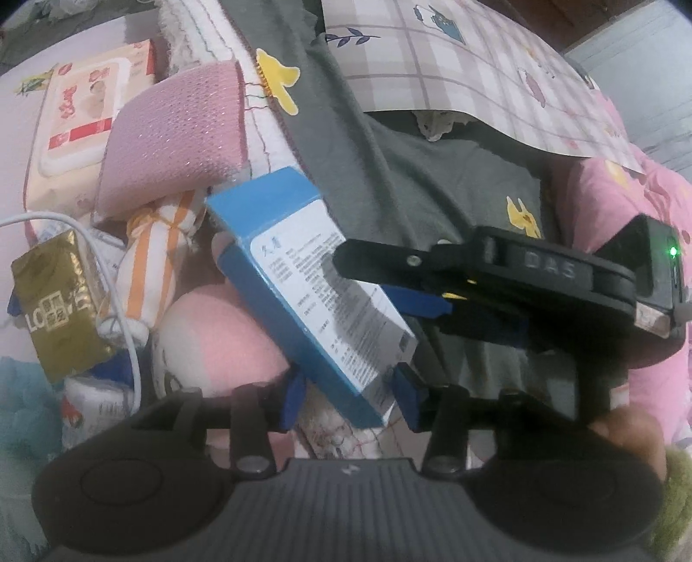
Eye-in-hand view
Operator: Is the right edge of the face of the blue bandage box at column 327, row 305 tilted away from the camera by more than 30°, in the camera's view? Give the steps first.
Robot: Normal (right, down, forward): x=0.64, y=-0.35, z=-0.68
Result: Yes
